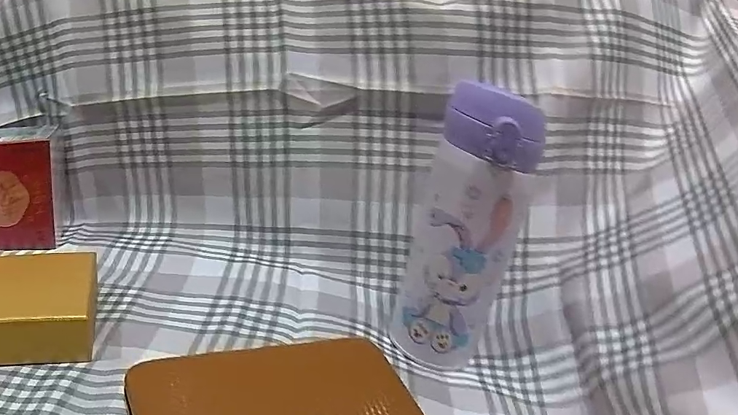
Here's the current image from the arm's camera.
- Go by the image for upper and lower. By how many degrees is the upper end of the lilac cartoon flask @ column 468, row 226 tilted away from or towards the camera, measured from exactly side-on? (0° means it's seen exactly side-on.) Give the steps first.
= Ends: upper column 499, row 86; lower column 425, row 365
Axis, lower to upper (right, down, forward): [0.19, -0.92, -0.35]
Result: 21 degrees towards.
